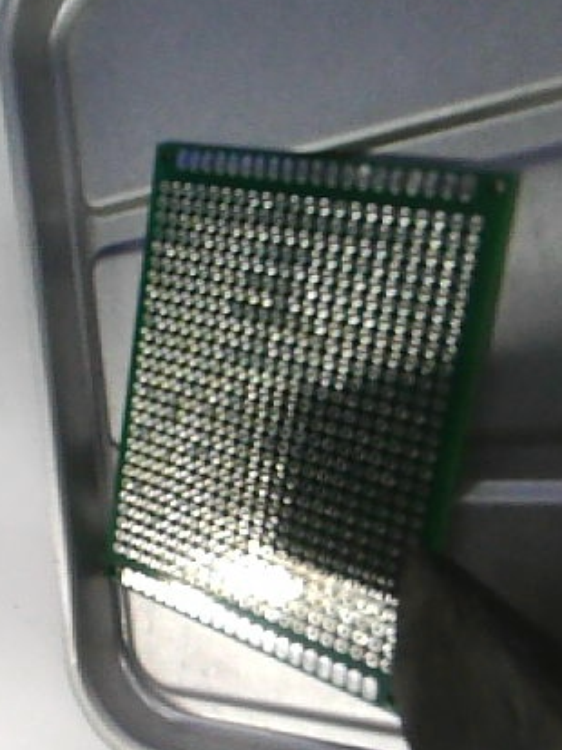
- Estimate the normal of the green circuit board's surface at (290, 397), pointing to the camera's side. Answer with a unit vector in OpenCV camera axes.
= [-0.50, 0.08, -0.86]
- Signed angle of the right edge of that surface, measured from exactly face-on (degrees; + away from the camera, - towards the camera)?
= -29
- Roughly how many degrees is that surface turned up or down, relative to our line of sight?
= Down by 6 degrees
